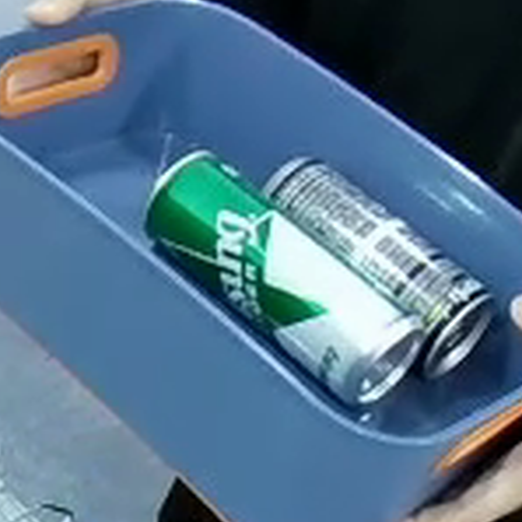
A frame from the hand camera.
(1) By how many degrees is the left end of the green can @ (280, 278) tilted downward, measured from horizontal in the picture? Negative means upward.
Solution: -38
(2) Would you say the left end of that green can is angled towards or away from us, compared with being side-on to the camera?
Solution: away from us
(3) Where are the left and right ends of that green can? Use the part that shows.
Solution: (155, 182) and (402, 378)
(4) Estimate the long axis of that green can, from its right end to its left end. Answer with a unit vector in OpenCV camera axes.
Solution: [-0.72, -0.57, 0.39]
